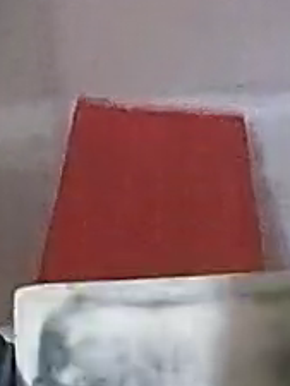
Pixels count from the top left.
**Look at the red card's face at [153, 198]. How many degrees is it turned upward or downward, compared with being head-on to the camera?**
up by 61 degrees

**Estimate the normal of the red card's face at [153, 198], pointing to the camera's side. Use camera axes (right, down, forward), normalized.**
[0.11, -0.87, -0.48]

